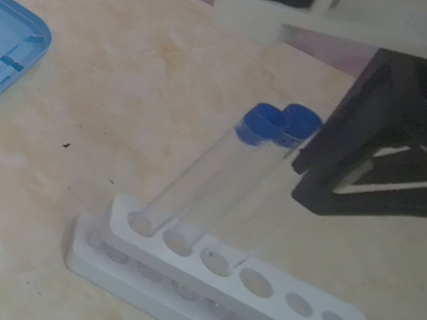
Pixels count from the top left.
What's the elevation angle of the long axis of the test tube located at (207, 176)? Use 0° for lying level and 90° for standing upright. 87°
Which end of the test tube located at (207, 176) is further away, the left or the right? left
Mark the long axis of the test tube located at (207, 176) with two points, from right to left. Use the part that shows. (282, 112) and (140, 236)
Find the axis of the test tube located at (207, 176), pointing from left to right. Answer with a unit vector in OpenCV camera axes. [0.54, -0.57, -0.62]
